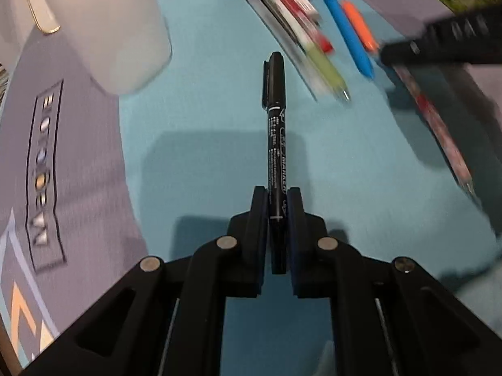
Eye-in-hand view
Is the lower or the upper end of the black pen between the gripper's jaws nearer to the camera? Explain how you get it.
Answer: Ends: lower 280,273; upper 272,51
Axis, upper to lower (right, down, forward): x=-0.01, y=0.96, z=-0.29
Result: The lower end.
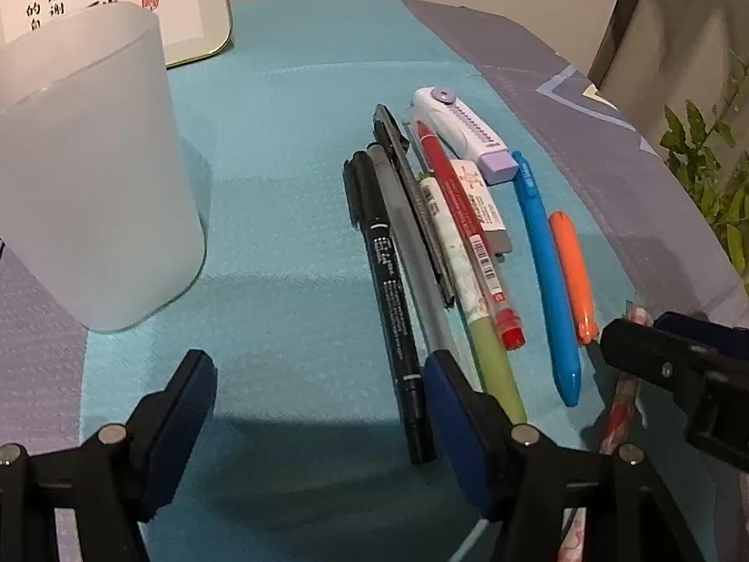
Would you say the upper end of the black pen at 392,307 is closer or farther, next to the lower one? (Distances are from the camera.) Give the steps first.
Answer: Ends: upper 354,152; lower 424,463
Axis, lower to upper (right, down, forward): x=-0.18, y=-0.85, z=0.49
Result: Farther.
